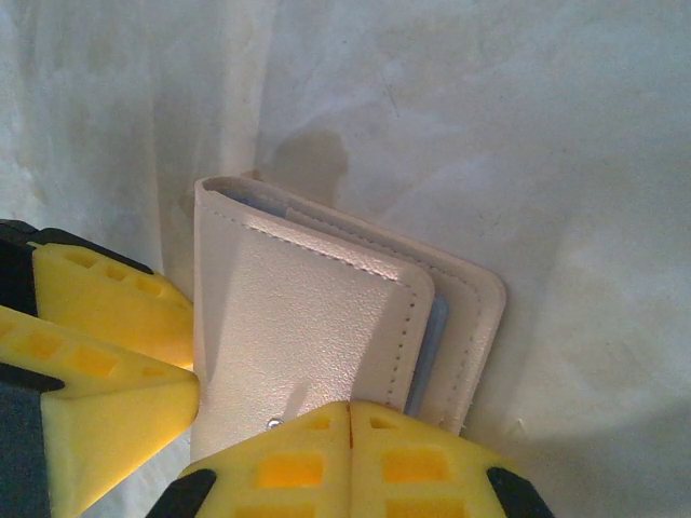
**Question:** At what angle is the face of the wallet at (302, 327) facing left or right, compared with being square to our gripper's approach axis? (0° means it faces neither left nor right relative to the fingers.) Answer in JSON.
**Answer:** {"direction": "left", "degrees": 32}

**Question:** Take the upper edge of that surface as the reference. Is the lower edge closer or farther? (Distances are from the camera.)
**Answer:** Farther.

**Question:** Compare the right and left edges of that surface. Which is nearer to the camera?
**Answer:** Right.

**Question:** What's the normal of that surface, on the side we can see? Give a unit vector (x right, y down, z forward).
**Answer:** x=-0.53, y=0.21, z=-0.82

